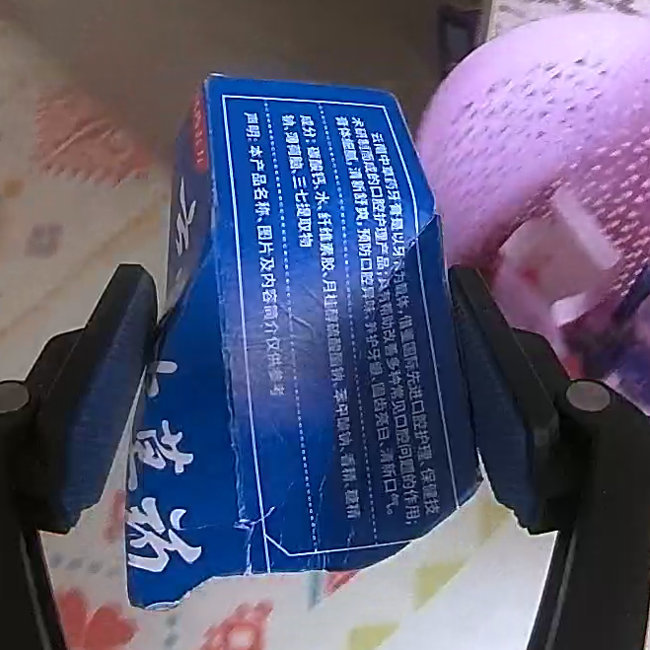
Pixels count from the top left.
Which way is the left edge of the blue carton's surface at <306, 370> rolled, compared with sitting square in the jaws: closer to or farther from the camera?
Closer
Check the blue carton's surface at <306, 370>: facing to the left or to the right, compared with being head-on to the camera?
Right
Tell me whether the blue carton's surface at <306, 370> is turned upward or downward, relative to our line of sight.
Up
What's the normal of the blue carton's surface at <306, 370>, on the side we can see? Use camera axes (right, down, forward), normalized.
(0.20, -0.21, -0.96)
